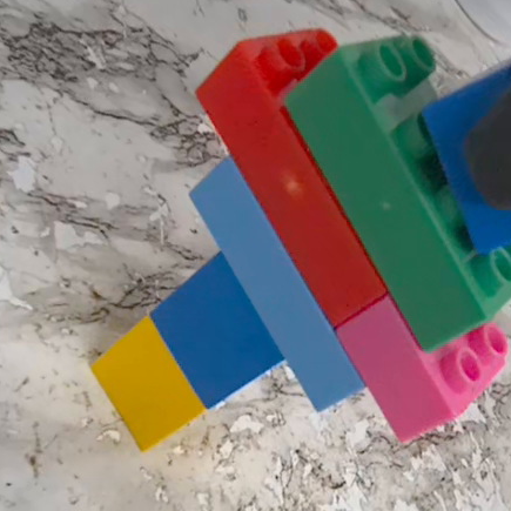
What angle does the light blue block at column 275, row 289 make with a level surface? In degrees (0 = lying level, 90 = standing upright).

4°.

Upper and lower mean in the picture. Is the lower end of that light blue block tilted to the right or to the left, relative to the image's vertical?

Right.

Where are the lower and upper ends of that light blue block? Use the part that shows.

column 340, row 403 and column 208, row 171

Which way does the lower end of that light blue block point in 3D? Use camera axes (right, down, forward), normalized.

(0.52, 0.85, -0.03)

